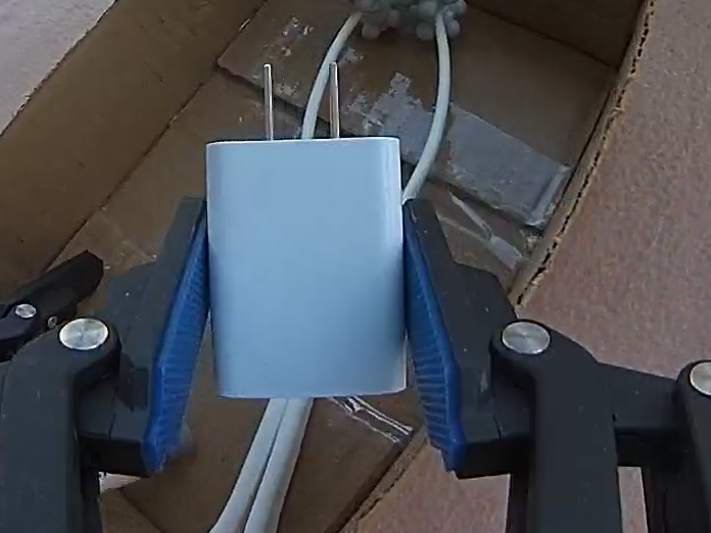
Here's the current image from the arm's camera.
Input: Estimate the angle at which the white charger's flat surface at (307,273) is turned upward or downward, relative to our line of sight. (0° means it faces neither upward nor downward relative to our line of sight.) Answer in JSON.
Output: {"direction": "down", "degrees": 6}
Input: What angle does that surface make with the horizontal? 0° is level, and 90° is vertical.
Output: 24°
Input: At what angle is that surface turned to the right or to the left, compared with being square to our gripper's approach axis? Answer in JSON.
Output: {"direction": "left", "degrees": 1}
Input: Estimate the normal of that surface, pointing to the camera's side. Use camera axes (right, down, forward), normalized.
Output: [0.07, 0.10, -0.99]
